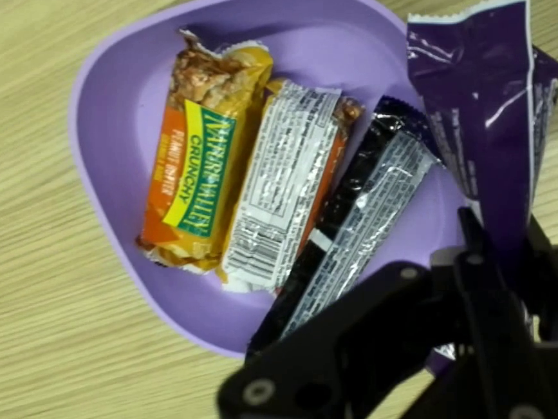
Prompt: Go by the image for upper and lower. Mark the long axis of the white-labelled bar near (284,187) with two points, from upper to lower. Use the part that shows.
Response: (321,82) and (246,295)

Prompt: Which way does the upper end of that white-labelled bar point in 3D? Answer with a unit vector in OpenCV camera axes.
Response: [0.29, -0.87, -0.40]

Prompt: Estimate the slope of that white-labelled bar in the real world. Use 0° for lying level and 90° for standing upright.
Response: 4 deg

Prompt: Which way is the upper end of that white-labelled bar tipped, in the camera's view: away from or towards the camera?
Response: towards the camera

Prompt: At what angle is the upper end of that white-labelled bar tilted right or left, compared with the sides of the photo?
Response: right by 19 deg

